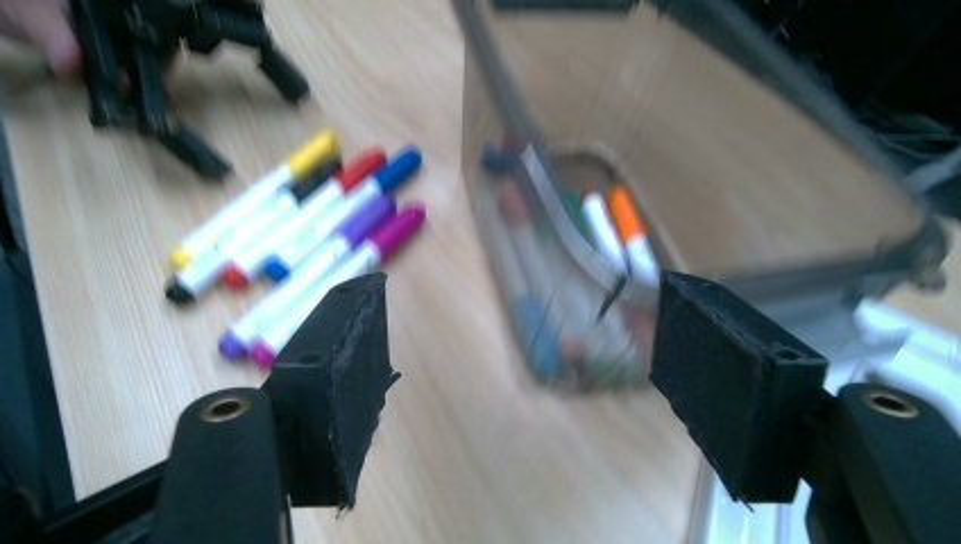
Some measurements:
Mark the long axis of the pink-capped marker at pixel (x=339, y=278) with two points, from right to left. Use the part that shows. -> (x=424, y=209) and (x=245, y=354)
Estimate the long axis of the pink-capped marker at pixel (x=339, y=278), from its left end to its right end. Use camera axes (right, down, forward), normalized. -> (0.60, -0.60, 0.53)
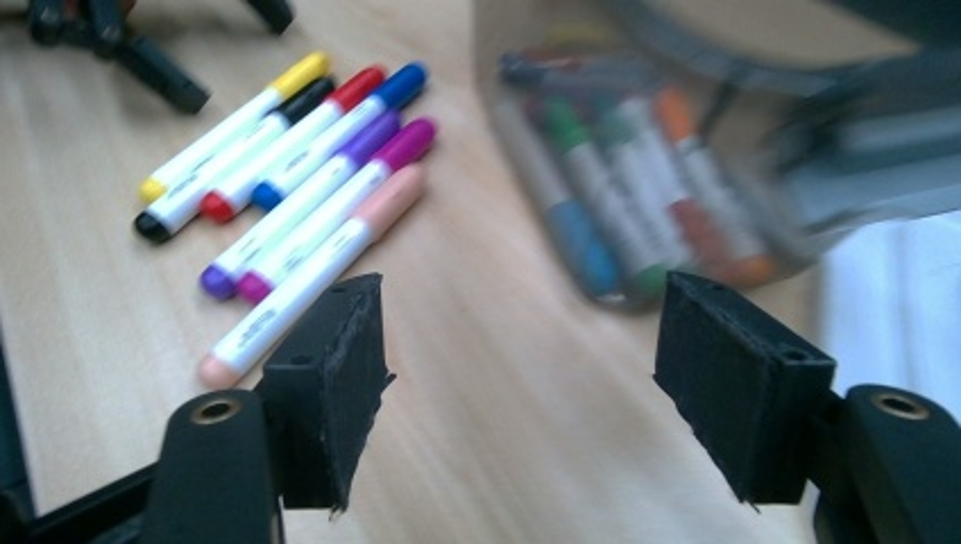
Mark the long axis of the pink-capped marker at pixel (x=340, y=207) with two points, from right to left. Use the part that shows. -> (x=432, y=121) and (x=243, y=297)
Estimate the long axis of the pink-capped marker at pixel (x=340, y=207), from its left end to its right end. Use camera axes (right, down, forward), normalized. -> (0.50, -0.68, 0.53)
